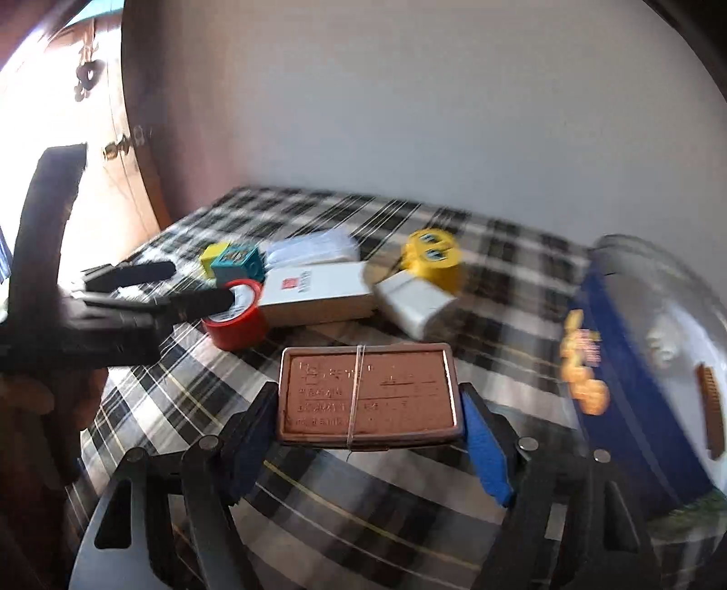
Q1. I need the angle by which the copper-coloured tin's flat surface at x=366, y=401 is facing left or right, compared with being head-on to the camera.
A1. Left by 2°.

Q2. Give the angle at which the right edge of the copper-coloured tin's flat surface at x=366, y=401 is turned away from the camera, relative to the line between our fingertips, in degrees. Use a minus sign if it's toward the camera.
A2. -2

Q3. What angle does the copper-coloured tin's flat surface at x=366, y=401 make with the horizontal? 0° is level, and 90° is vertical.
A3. 11°.

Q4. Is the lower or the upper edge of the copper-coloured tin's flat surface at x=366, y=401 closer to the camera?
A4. The lower edge.

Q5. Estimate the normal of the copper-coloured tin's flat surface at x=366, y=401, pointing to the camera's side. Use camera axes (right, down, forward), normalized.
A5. [-0.04, -0.63, -0.77]

